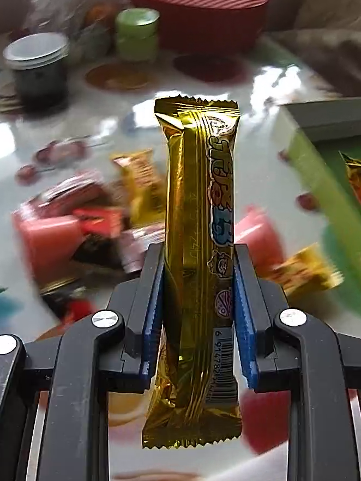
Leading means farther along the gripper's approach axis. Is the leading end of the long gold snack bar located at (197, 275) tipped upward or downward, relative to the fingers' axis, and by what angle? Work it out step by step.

Ends: upper (201, 97); lower (192, 449)
Axis, lower to upper (right, down, forward): (0.04, -0.99, 0.16)
Fingers: (0.02, -0.46, 0.89)
Result: 53 degrees upward

